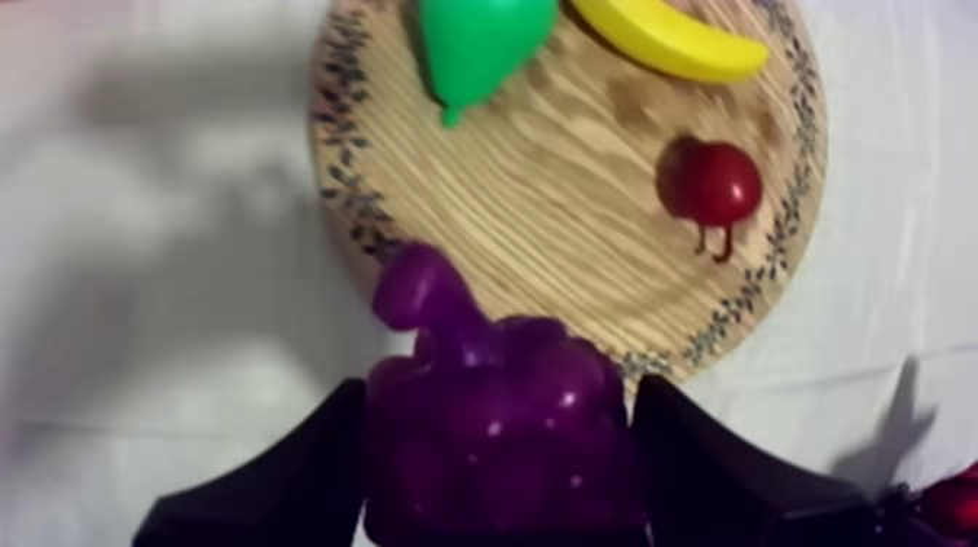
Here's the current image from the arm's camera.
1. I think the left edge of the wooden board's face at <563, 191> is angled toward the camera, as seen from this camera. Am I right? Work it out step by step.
Normal (right, down, forward): x=0.24, y=0.18, z=-0.95
Result: Yes
